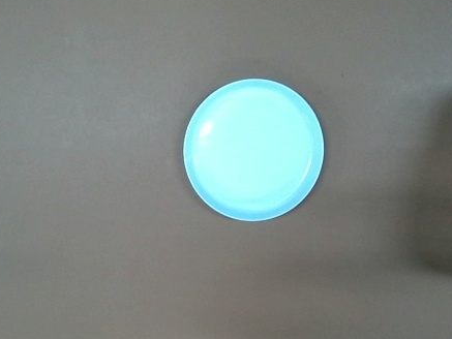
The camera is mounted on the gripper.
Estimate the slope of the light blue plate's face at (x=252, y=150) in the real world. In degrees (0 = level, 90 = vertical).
1 deg

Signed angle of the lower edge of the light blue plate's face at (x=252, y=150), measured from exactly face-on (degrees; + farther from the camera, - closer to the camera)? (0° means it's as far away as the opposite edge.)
2

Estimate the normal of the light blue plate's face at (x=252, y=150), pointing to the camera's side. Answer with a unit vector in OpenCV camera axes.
(-0.04, 0.07, -1.00)

